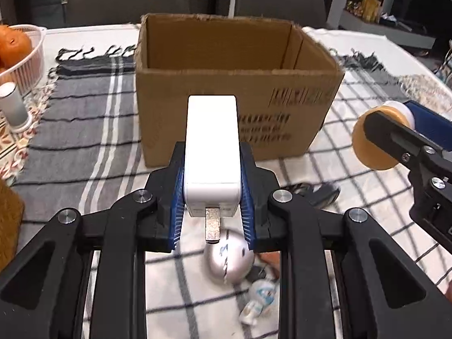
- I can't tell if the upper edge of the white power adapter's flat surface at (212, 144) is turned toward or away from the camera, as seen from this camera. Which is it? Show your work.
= Normal (right, down, forward): x=0.08, y=-0.43, z=-0.90
Result: away from the camera
